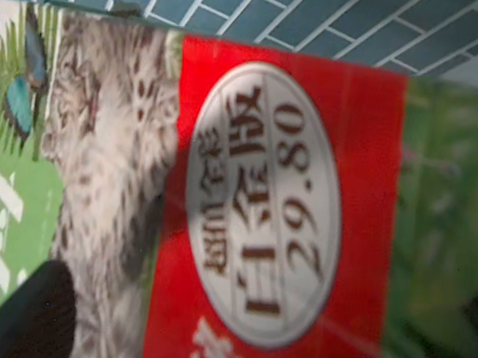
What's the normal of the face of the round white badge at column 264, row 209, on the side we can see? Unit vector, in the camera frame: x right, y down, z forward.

[-0.68, 0.08, -0.73]

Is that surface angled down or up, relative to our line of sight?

down

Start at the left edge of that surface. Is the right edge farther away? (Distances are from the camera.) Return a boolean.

false

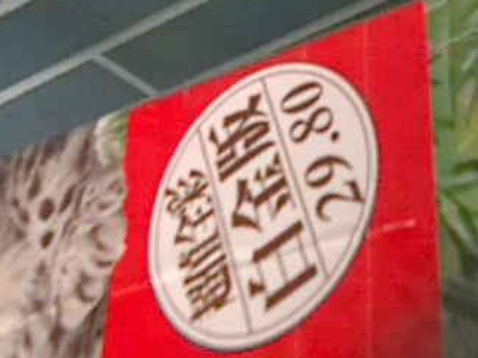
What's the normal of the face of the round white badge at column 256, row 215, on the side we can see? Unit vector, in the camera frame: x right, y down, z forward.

[-0.66, -0.38, -0.65]

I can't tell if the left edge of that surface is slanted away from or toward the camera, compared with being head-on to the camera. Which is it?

away

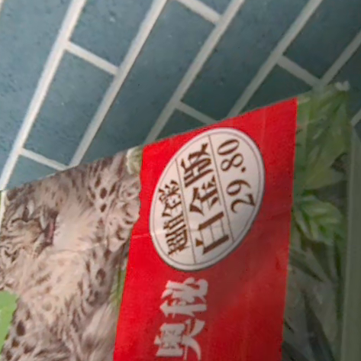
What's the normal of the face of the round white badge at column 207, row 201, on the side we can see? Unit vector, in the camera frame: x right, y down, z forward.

[-0.65, -0.45, -0.62]

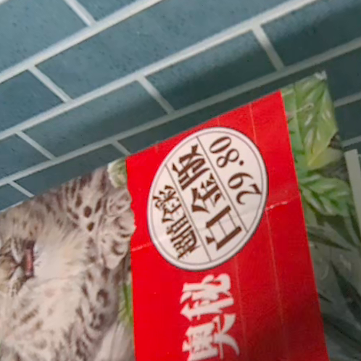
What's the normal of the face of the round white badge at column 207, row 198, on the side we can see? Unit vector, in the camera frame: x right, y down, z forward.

[-0.62, -0.39, -0.68]

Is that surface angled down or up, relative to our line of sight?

up

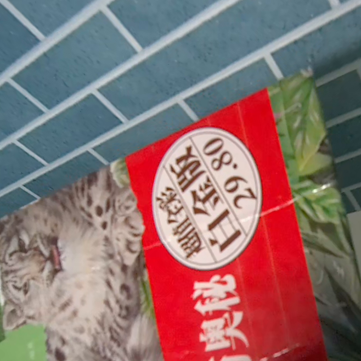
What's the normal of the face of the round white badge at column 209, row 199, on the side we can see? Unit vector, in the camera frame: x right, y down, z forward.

[-0.64, -0.22, -0.74]

